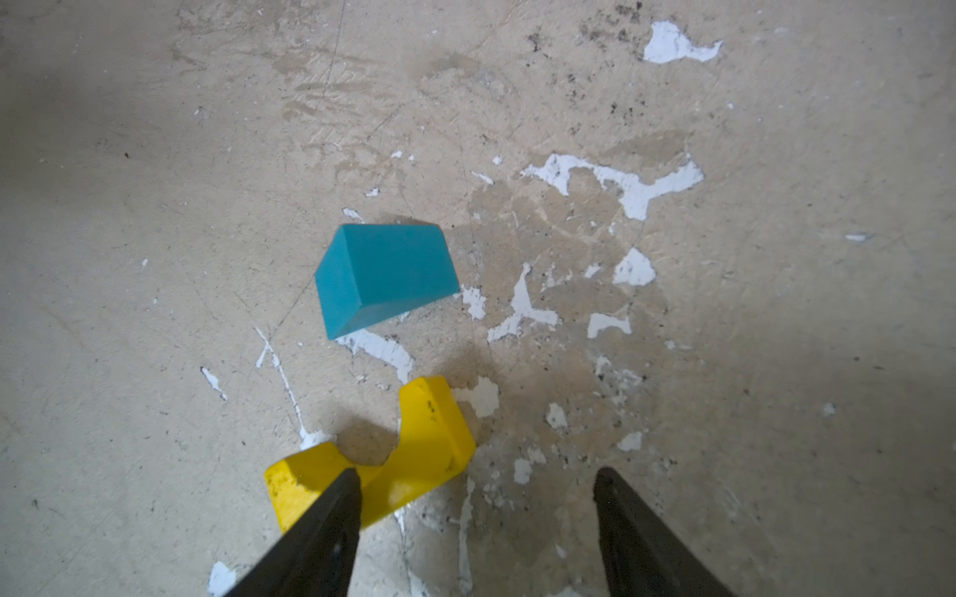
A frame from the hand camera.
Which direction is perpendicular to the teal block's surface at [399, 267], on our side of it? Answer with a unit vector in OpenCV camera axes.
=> [0.56, -0.37, -0.74]
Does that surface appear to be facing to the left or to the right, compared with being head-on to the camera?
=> right
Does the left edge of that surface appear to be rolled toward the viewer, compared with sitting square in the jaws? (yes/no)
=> yes
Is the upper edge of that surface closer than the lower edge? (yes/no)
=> no
